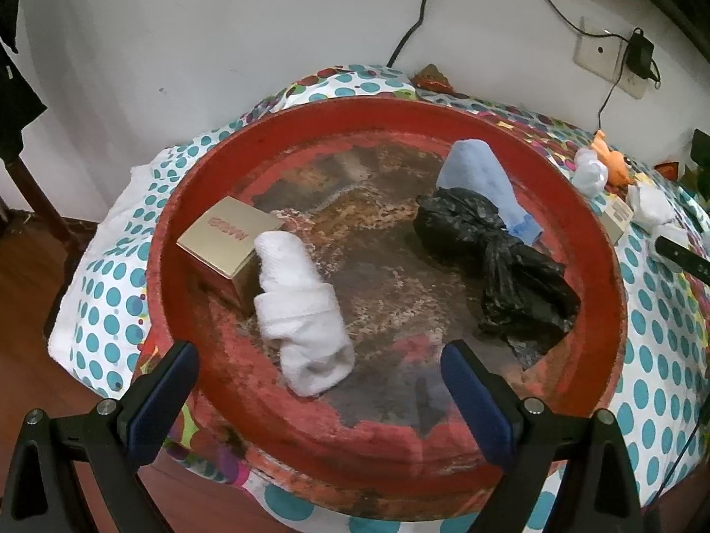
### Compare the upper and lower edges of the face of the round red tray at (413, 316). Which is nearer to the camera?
lower

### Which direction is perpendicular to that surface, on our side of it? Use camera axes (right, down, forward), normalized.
x=0.05, y=-0.58, z=-0.81

